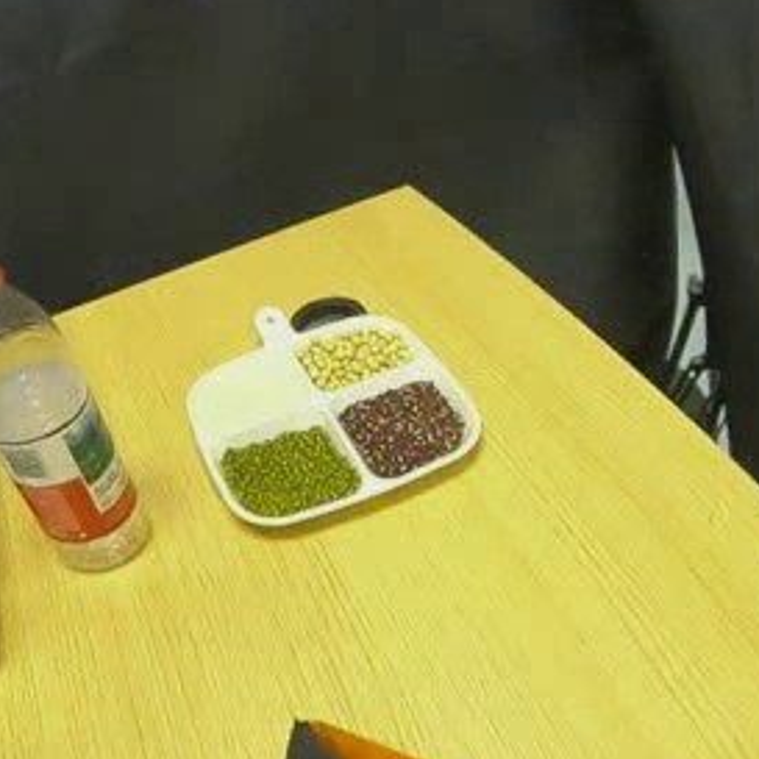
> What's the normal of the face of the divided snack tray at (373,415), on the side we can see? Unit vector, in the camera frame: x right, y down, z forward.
x=-0.10, y=-0.73, z=-0.68
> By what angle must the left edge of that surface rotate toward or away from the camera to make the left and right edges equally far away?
turn it toward the camera by 8 degrees
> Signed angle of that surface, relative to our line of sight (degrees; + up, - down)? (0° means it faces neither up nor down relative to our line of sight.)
44
